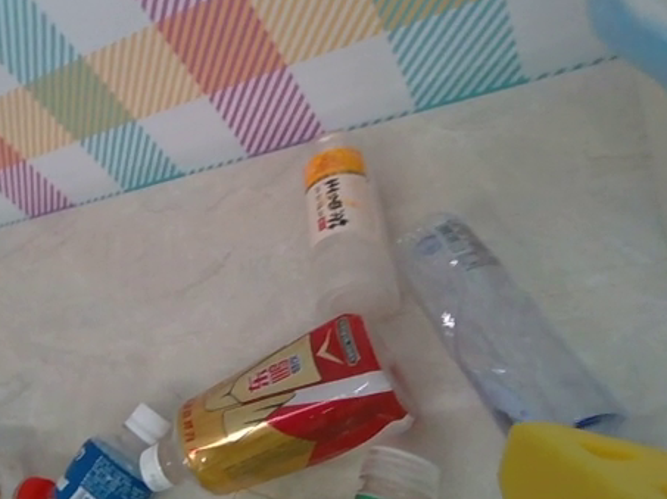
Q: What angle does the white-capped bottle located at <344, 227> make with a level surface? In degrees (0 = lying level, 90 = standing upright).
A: 6°.
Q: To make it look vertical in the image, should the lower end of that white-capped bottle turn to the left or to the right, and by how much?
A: Turn it left by 12°.
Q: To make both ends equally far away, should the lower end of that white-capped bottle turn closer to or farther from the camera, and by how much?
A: Turn it farther from the camera by 35°.
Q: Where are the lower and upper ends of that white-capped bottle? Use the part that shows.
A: <363, 320> and <325, 134>
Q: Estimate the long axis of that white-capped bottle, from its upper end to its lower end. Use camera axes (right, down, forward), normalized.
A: [0.15, 0.83, -0.54]
